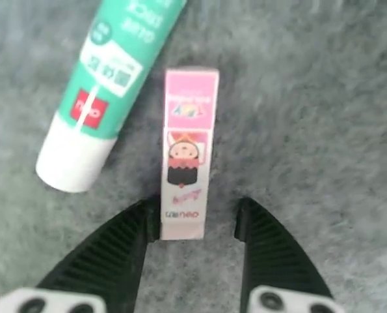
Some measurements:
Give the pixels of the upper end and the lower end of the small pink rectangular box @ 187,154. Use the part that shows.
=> 192,67 and 182,241
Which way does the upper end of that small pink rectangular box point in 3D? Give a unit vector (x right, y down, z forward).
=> [0.06, -0.91, -0.40]
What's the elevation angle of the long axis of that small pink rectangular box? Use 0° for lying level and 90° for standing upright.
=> 2°.
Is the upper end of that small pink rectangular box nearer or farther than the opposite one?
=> Nearer.
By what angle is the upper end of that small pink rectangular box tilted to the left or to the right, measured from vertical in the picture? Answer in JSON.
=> {"direction": "right", "degrees": 3}
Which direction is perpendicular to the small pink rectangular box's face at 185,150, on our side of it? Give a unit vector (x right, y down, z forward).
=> [0.11, 0.41, -0.91]
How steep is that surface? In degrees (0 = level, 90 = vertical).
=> 3°.
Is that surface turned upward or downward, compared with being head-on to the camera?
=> Down.
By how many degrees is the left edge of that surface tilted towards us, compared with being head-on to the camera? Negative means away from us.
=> 6
